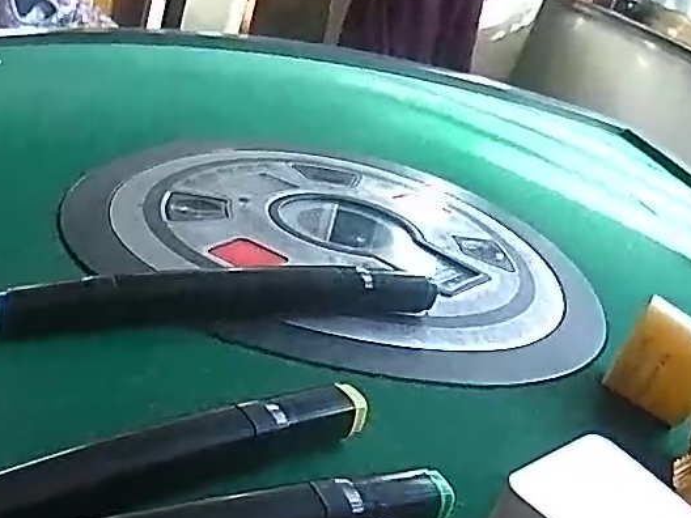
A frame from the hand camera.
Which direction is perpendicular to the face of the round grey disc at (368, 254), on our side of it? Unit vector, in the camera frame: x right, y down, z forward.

(0.25, -0.88, -0.41)

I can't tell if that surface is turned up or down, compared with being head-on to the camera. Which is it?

up

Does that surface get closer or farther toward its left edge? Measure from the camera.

closer

